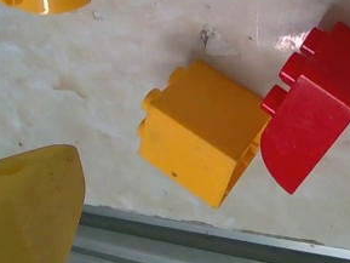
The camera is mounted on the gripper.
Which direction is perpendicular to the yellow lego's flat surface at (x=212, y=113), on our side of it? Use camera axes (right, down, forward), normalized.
x=0.13, y=-0.57, z=-0.81
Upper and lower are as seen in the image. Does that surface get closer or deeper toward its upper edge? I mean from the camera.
Deeper
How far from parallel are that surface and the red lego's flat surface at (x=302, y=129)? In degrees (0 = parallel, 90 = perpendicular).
87°
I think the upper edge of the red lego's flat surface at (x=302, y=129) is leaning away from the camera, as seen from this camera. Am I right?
No
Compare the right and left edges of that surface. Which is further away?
The left edge
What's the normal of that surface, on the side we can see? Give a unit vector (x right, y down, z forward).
x=-0.57, y=0.59, z=-0.58
